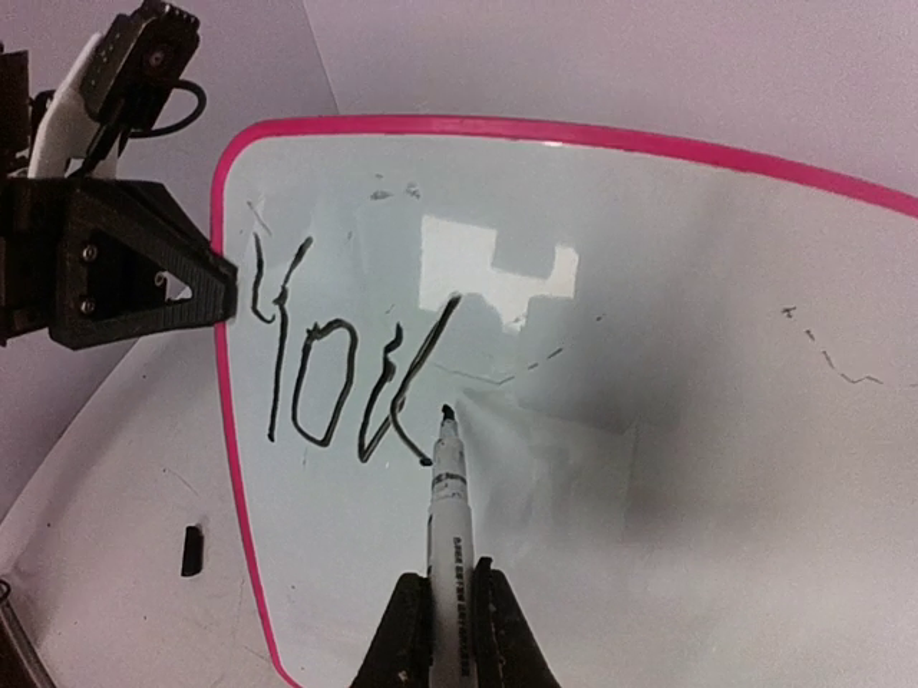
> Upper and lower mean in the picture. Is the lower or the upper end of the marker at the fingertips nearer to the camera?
lower
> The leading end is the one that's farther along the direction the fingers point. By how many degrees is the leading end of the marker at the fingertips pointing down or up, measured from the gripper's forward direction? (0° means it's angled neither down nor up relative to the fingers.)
1 degree up
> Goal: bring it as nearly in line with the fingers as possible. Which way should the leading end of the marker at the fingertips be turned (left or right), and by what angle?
0 degrees
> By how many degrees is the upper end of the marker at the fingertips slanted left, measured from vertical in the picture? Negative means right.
1
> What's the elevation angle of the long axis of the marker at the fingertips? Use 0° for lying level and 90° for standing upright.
25 degrees
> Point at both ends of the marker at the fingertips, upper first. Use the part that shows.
[448, 404] and [452, 687]
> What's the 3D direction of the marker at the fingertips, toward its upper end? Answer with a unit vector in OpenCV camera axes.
x=-0.03, y=-0.46, z=0.89
